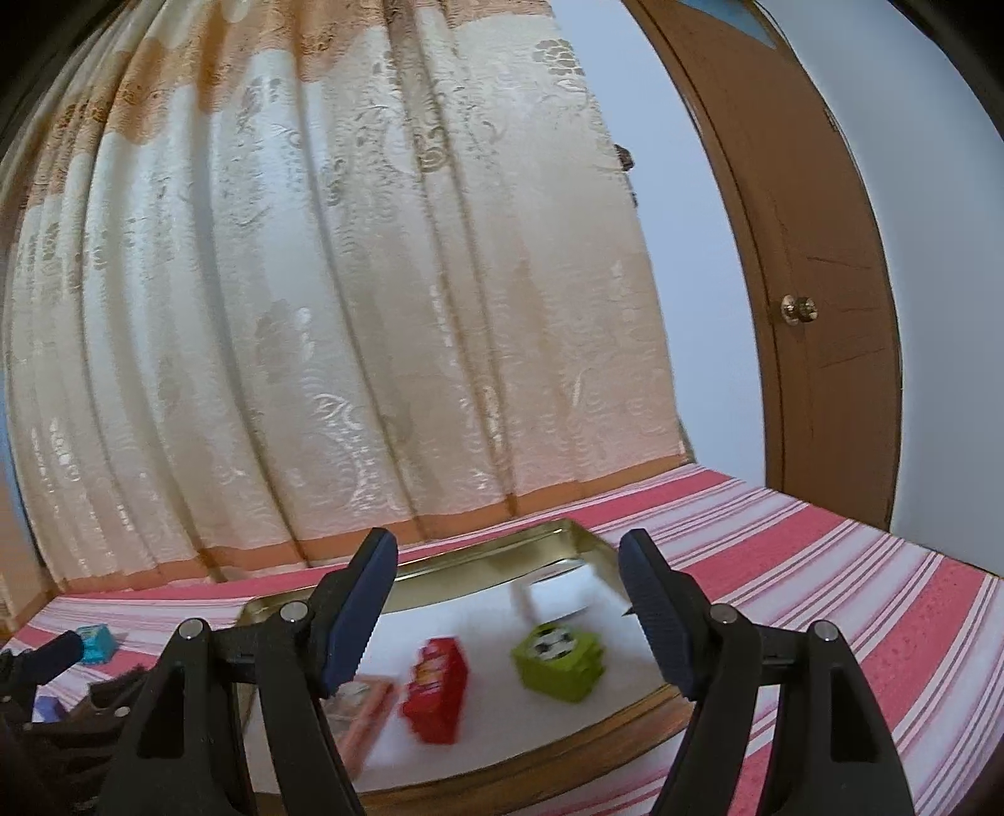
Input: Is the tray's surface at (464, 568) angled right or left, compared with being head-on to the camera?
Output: Right.
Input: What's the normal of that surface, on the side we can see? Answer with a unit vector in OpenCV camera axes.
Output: (0.23, -0.08, -0.97)
